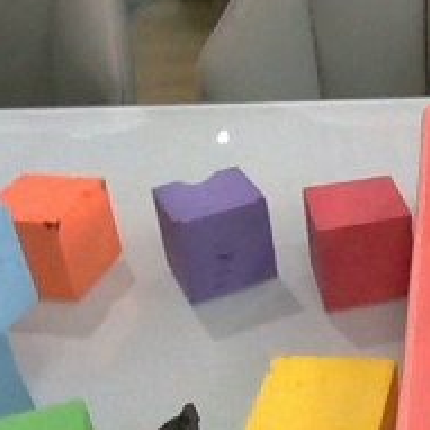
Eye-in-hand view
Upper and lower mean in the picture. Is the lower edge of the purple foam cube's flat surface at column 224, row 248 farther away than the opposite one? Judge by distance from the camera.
Yes

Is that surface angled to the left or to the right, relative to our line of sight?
To the right

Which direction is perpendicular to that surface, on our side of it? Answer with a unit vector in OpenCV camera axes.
x=0.30, y=0.44, z=-0.85

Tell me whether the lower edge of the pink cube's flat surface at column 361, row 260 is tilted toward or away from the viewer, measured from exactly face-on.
Away from the viewer

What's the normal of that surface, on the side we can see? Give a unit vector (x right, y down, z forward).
x=0.00, y=0.50, z=-0.86

